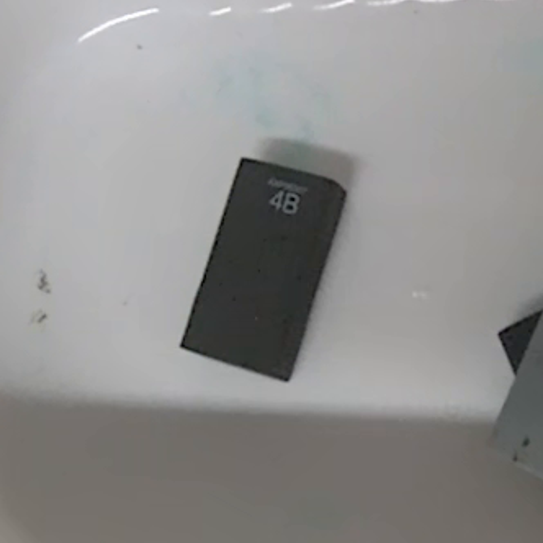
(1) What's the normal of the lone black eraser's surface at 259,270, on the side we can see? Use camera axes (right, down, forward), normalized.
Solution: x=-0.35, y=-0.23, z=-0.91
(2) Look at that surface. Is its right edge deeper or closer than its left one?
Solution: Closer
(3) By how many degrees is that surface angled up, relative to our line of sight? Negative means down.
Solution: 14
